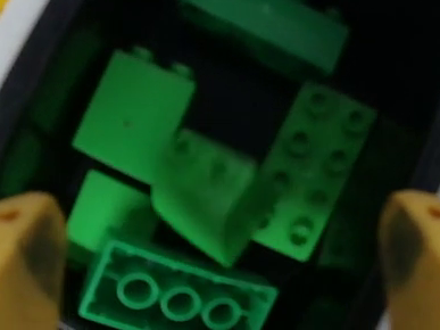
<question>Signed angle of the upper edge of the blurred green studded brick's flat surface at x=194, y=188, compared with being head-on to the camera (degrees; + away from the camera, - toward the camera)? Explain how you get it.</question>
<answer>Normal (right, down, forward): x=0.00, y=0.05, z=-1.00
Result: -6</answer>
